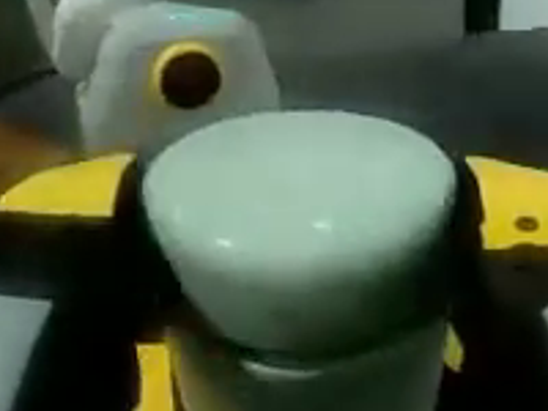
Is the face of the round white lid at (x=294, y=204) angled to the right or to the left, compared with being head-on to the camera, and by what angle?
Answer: left by 3 deg
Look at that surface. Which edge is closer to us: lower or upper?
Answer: lower
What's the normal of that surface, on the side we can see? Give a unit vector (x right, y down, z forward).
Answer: x=-0.04, y=-0.80, z=-0.60
